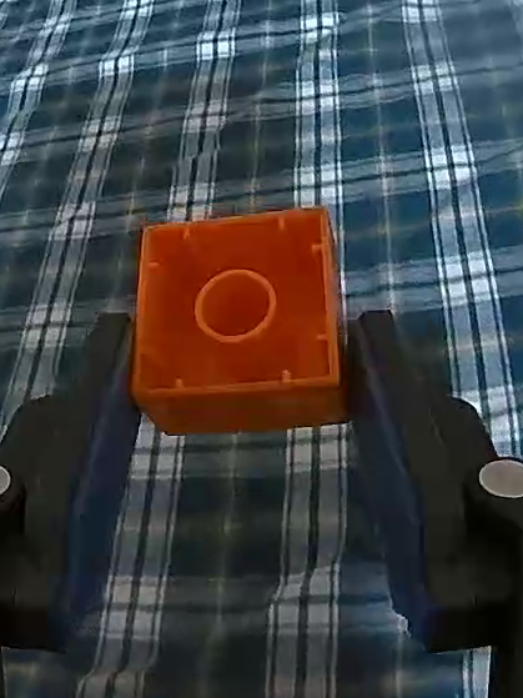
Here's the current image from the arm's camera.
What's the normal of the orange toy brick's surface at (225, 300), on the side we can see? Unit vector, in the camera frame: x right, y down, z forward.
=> (-0.10, -0.39, -0.92)
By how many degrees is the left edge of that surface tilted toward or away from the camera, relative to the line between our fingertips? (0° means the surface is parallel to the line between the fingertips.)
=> 6 degrees away from the camera
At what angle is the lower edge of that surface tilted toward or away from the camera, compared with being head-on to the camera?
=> 27 degrees toward the camera
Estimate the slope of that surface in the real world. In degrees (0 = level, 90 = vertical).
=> 11 degrees
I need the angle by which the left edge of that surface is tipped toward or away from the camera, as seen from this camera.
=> 9 degrees away from the camera
